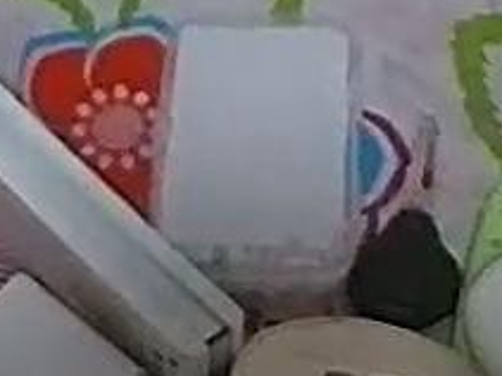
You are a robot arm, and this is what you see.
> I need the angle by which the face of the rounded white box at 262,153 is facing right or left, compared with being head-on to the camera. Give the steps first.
Normal (right, down, forward): x=0.00, y=-0.51, z=-0.86
Result: 0°
